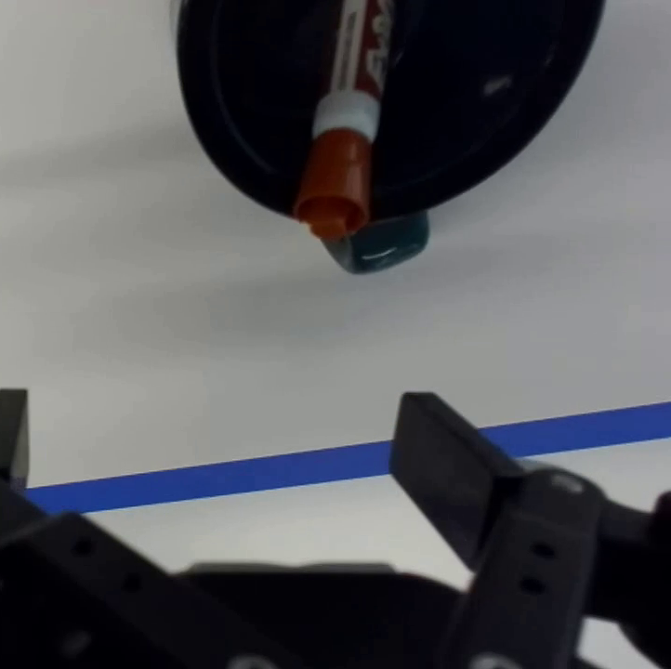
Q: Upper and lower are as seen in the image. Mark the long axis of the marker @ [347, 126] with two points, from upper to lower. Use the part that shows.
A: [371, 0] and [325, 240]
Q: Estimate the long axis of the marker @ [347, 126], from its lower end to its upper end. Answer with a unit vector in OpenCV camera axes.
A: [0.15, -0.91, 0.39]
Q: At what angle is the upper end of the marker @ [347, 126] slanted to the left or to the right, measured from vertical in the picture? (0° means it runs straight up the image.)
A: right by 11 deg
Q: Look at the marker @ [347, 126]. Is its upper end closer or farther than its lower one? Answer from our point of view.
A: farther
